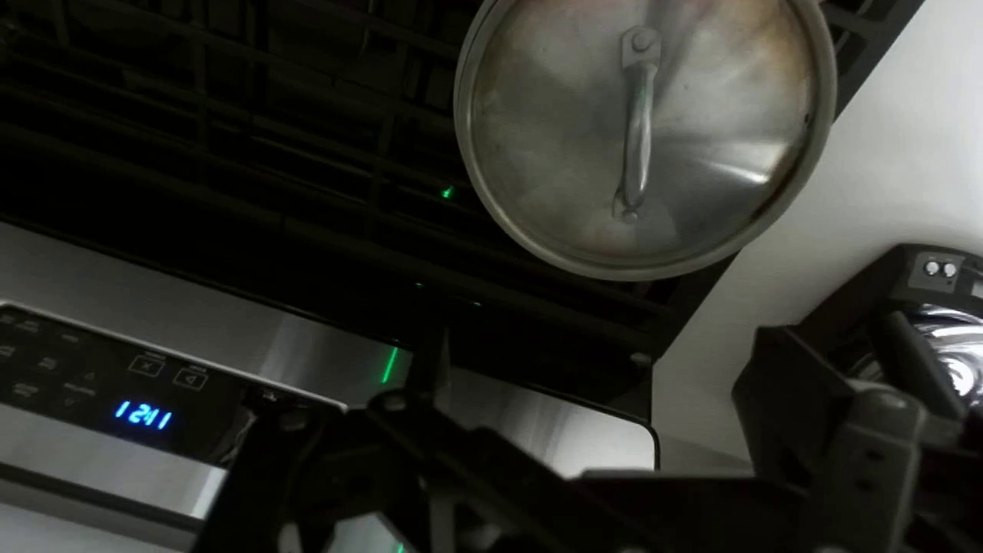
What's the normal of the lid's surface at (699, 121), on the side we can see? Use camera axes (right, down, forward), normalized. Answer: (-0.21, 0.57, -0.79)
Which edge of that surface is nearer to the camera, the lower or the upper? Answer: the upper edge
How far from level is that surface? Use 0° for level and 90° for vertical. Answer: 7°
